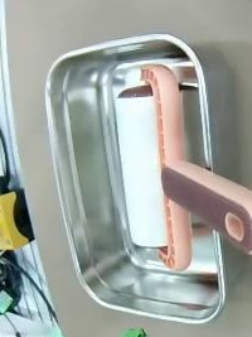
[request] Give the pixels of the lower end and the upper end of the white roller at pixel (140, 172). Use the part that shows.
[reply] (148, 248) and (135, 95)
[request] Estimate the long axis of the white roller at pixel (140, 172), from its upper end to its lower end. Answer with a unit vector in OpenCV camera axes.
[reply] [0.10, 0.97, 0.23]
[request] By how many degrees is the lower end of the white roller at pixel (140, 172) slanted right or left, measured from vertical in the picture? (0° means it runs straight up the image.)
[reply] Right by 5°
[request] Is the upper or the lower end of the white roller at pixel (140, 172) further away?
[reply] The lower end
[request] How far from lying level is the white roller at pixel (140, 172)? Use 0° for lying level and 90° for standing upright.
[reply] 1°
